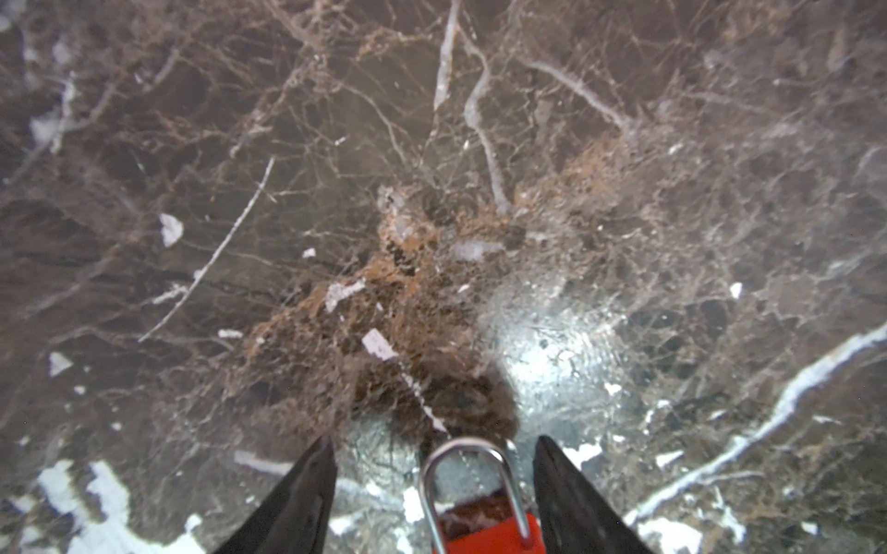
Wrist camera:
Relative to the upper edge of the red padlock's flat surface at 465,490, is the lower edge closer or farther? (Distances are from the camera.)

farther

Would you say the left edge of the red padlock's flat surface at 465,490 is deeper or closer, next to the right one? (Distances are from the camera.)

closer

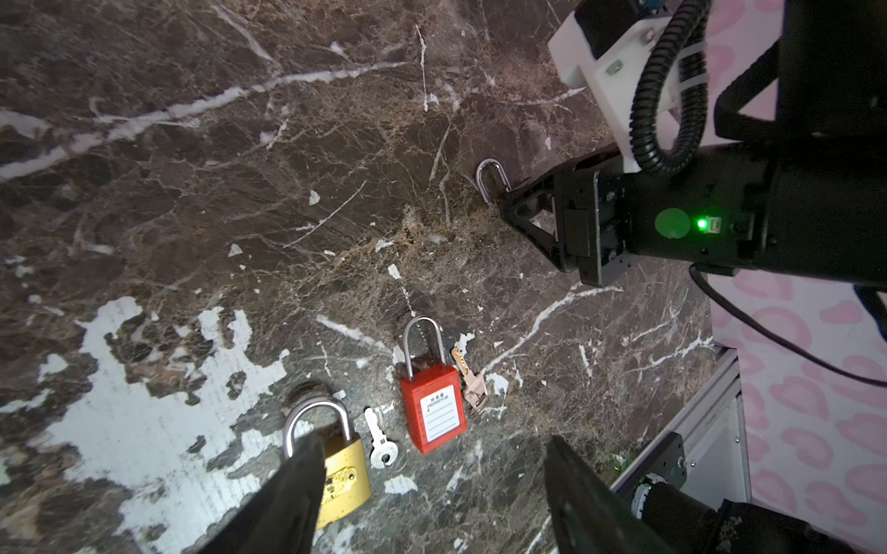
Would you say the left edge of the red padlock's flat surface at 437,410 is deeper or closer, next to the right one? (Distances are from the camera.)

closer

